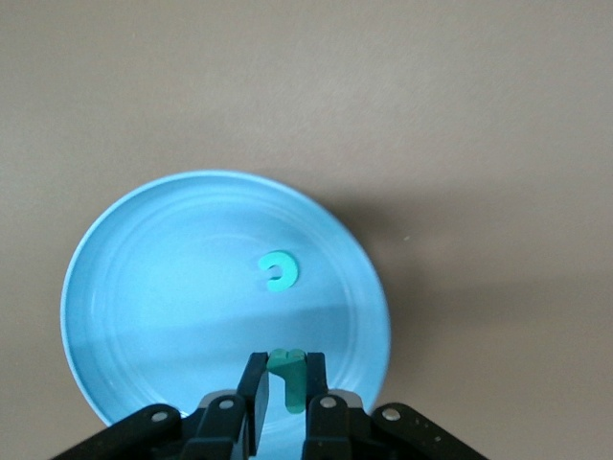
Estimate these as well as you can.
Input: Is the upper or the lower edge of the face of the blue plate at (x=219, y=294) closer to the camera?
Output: Upper.
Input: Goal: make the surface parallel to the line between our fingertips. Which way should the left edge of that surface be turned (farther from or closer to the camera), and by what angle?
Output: Turn it 3 deg closer to the camera.
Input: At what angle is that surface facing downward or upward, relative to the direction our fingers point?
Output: 6 deg down.
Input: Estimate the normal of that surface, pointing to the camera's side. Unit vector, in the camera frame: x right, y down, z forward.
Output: x=-0.07, y=0.18, z=-0.98
